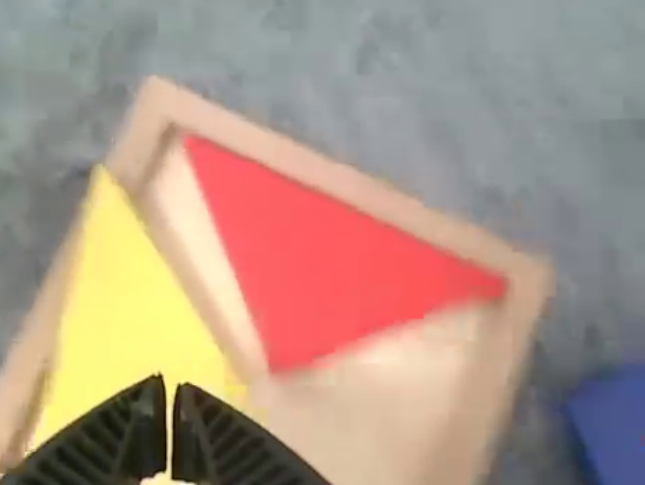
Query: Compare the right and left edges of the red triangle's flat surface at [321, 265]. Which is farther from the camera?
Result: The right edge.
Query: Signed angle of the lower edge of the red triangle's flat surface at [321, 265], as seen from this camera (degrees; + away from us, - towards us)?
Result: -13
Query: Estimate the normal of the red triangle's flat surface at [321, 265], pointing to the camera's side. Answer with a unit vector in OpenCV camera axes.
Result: x=0.19, y=-0.26, z=-0.95
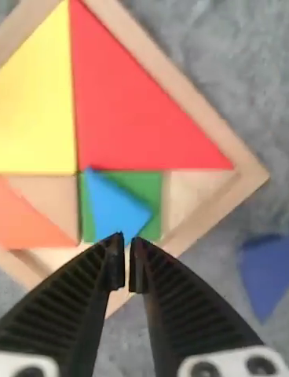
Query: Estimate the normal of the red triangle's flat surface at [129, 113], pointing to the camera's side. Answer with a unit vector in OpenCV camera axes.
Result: x=0.04, y=0.29, z=-0.95
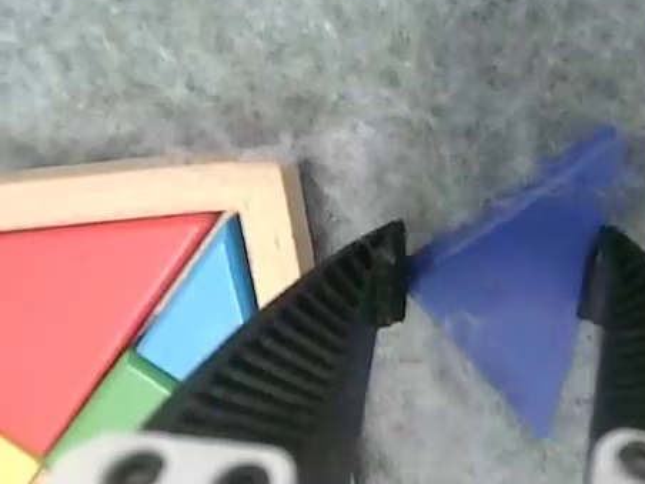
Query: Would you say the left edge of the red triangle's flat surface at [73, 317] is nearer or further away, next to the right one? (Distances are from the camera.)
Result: Further away.
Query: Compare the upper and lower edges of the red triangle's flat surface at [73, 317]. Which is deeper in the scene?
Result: The lower edge.
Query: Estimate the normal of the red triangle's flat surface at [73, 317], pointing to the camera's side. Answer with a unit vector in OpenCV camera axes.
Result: x=-0.30, y=0.37, z=-0.88
